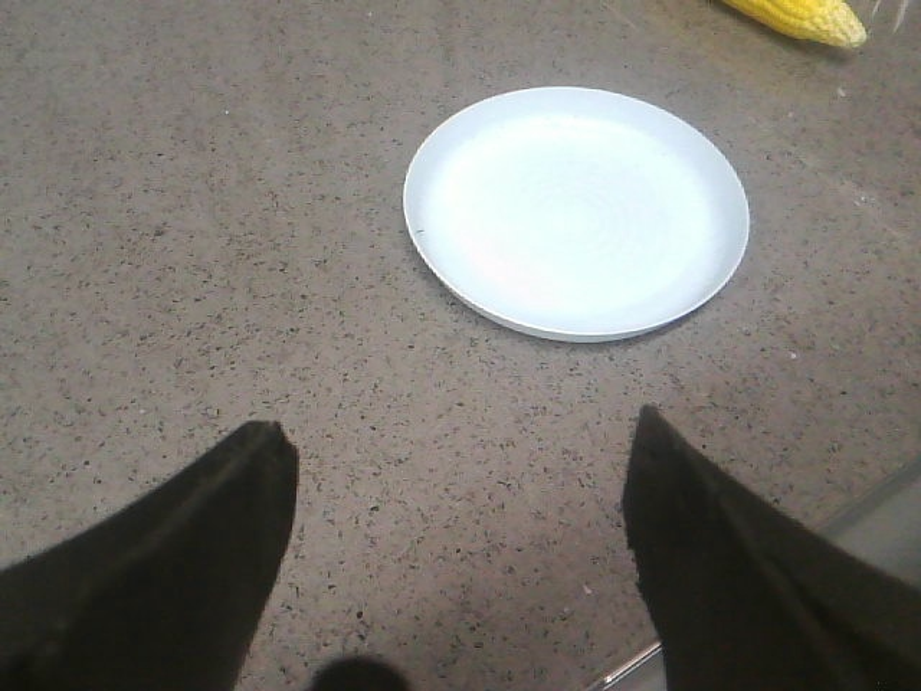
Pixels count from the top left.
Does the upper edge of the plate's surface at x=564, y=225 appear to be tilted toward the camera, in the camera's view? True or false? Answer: False
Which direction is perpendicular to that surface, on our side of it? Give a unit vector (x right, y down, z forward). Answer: x=0.01, y=-0.54, z=-0.84
